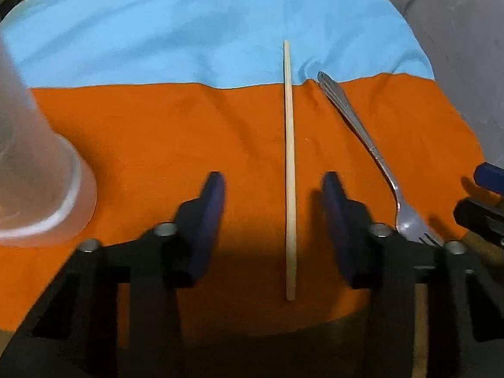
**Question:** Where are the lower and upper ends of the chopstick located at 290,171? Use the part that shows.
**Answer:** 291,301 and 286,40

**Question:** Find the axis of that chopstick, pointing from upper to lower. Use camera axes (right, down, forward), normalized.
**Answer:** (-0.06, 0.91, -0.40)

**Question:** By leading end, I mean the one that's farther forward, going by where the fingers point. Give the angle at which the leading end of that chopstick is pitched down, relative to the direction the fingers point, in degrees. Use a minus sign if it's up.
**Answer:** -34

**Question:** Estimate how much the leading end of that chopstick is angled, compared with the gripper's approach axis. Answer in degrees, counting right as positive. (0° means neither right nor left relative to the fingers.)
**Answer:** 2

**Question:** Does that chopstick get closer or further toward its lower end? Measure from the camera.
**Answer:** closer

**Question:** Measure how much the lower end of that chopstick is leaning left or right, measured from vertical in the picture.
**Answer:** right by 1°

